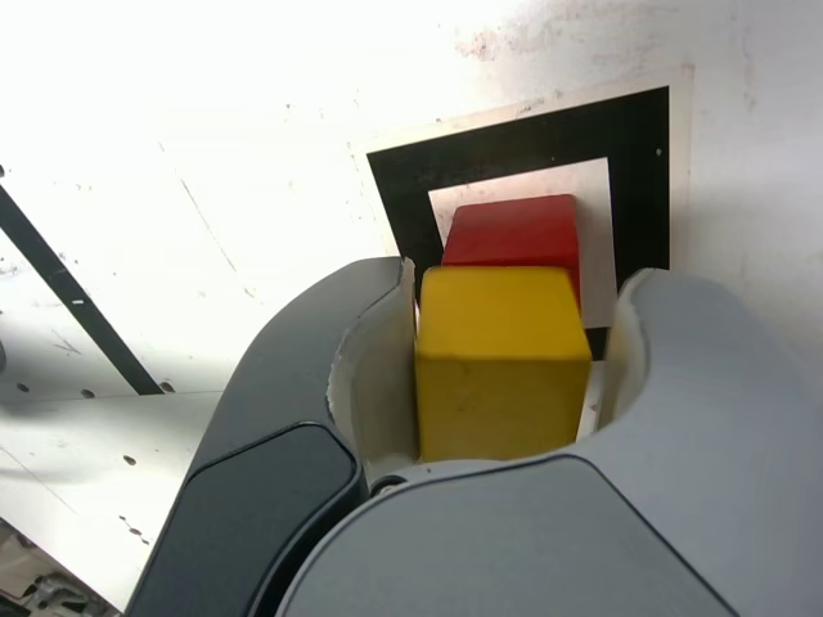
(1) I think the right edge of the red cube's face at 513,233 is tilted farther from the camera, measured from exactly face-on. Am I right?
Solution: no
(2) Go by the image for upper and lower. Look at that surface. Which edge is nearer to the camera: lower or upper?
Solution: lower
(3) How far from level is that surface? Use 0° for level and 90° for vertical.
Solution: 88 deg
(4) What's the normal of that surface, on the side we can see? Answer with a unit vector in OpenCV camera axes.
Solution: [-0.18, -0.82, -0.55]
